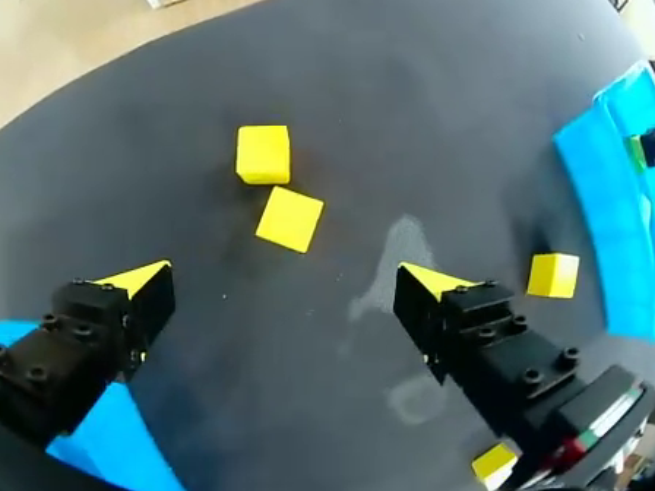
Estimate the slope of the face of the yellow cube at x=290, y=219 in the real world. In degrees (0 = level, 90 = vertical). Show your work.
Normal (right, down, forward): [0.11, 0.00, -0.99]
Up: [0.05, -0.03, -1.00]
Result: 3 deg
